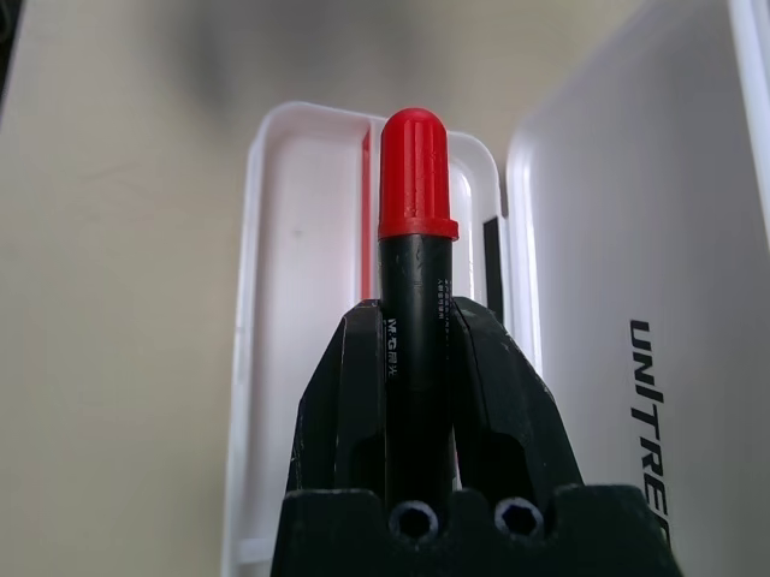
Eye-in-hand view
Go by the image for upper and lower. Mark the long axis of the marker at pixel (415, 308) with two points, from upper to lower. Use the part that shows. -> (408, 108) and (421, 516)
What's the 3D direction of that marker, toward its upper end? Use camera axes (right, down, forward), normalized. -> (-0.02, -0.99, 0.12)
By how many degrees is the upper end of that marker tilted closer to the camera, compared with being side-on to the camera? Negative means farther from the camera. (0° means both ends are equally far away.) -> -5
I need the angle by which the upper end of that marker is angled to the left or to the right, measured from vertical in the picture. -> Left by 2°
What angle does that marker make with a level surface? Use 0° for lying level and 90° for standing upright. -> 4°
